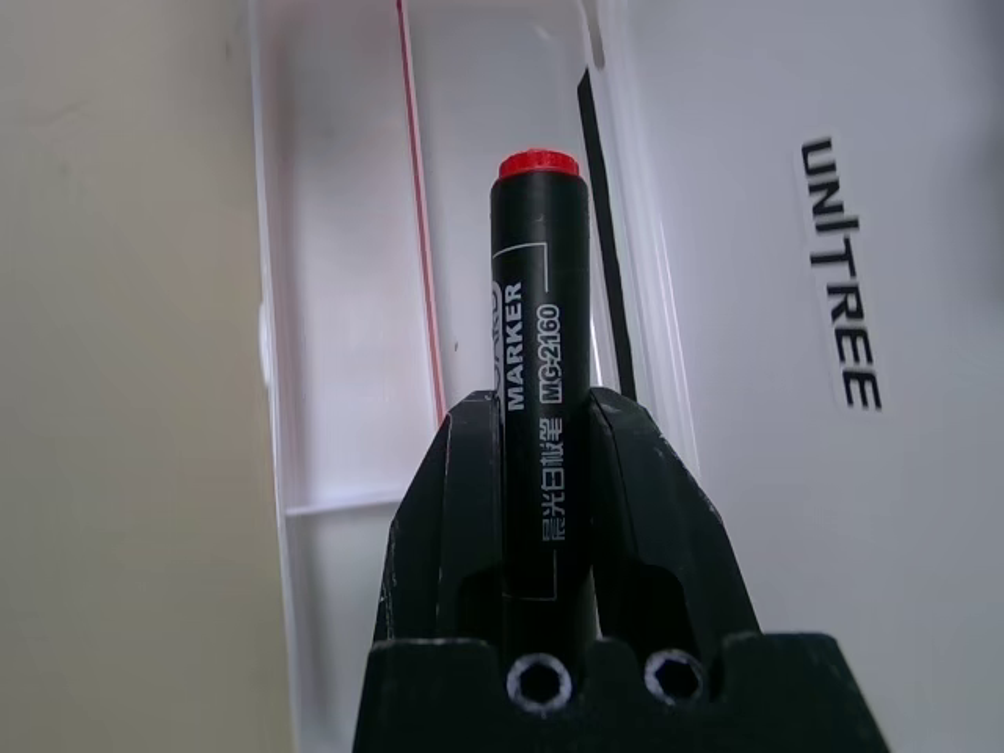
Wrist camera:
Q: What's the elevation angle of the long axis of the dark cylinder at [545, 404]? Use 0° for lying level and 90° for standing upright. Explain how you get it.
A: Ends: lower [542, 666]; upper [547, 150]
Axis, upper to lower (right, down, forward): x=-0.02, y=1.00, z=-0.08
Up: x=0.14, y=-0.16, z=-0.98
Result: 5 degrees.
